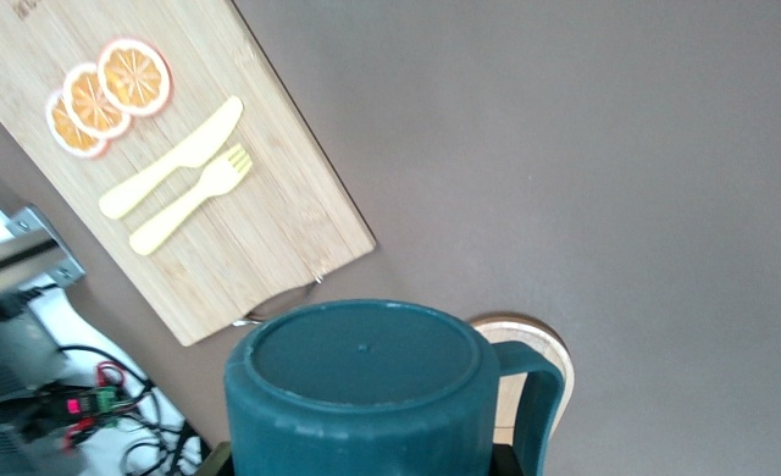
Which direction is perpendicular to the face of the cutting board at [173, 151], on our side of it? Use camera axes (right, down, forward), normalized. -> x=-0.12, y=0.31, z=-0.94
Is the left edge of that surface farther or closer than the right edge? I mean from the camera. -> Farther
